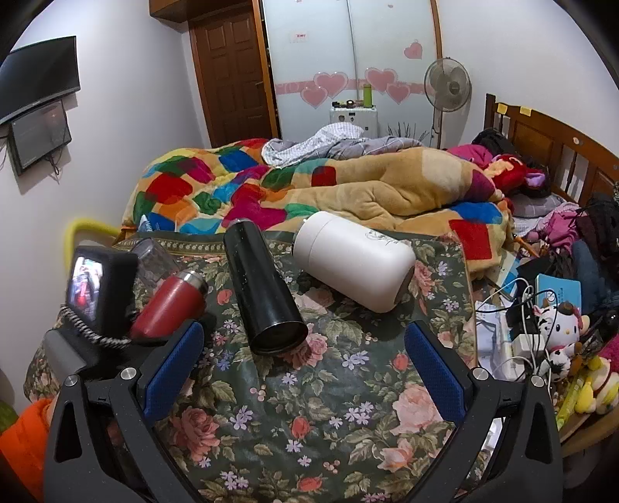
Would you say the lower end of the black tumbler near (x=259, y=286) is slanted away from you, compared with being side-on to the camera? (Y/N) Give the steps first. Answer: Ends: lower (x=282, y=353); upper (x=238, y=218)
Axis, upper to lower (right, down, forward): x=0.37, y=0.63, z=-0.68
Result: N
